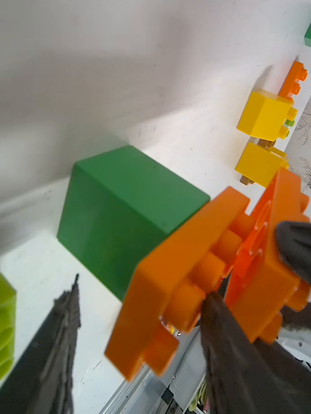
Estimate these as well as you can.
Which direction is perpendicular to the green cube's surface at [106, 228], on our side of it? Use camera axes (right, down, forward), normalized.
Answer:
[-0.50, 0.33, -0.80]
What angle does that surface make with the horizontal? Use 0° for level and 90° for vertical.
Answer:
88°.
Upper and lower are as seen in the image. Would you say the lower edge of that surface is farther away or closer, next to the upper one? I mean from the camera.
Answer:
Farther away.
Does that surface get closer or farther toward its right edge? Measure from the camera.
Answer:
Closer.
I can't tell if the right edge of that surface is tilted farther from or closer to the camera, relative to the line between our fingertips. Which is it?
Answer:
Closer.
